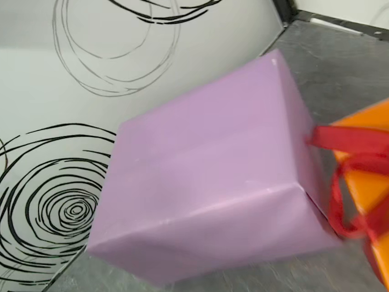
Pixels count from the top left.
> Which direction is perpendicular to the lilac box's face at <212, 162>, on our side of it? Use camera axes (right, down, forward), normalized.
(-0.53, -0.52, -0.67)
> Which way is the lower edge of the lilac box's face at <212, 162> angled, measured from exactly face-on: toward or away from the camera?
Toward
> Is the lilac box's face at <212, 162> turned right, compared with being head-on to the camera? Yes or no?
No
